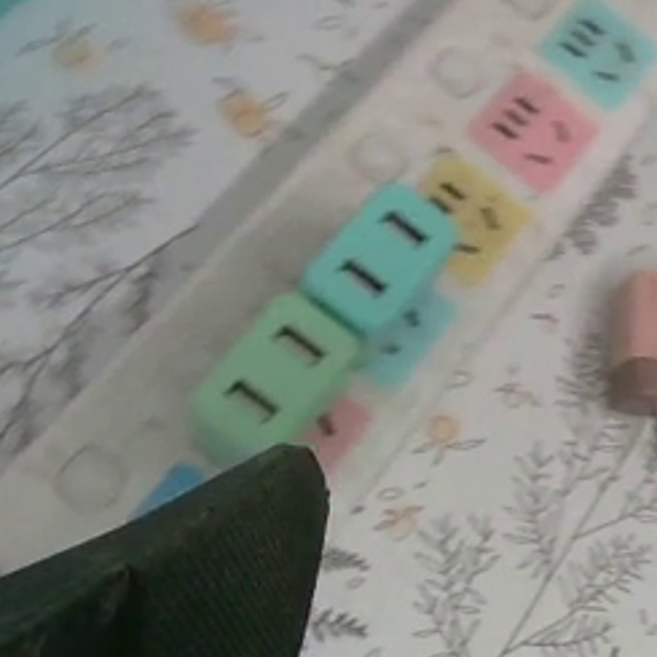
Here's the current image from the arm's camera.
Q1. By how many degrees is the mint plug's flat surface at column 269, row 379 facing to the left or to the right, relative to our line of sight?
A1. Right by 3°.

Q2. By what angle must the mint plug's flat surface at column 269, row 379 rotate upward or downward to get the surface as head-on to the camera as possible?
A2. Turn it down by 13°.

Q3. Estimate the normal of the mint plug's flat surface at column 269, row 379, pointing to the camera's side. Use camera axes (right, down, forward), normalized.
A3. [0.10, -0.27, -0.96]

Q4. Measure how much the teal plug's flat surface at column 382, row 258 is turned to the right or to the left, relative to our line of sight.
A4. Right by 11°.

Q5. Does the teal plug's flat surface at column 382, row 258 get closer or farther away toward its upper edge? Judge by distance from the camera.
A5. Farther away.

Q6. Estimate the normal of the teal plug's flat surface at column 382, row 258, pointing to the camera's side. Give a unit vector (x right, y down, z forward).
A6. [0.13, -0.24, -0.96]

